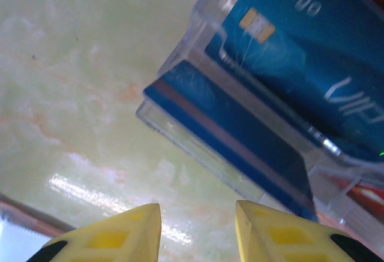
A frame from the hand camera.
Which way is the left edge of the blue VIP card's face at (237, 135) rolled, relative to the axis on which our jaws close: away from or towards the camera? Towards
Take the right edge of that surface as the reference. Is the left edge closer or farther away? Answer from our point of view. Closer
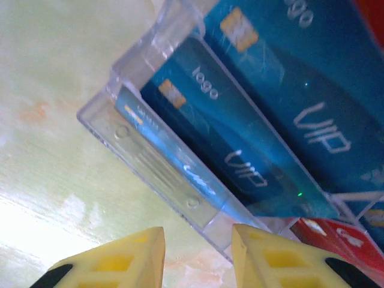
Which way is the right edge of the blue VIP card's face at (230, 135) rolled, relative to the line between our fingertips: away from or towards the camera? Towards
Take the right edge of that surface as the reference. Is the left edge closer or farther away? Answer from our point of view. Farther away
